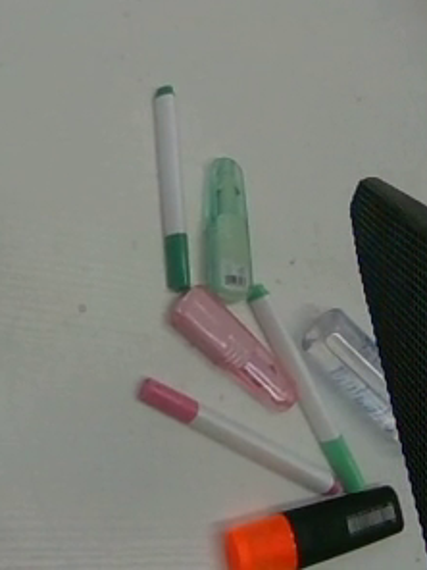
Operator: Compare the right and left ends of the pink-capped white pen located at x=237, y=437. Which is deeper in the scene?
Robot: Right
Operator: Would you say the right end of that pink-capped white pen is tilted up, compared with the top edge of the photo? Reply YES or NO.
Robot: NO
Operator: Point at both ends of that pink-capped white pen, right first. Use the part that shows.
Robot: x=340, y=492 and x=140, y=386
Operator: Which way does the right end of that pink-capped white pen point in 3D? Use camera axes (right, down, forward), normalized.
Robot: (0.83, 0.46, 0.32)
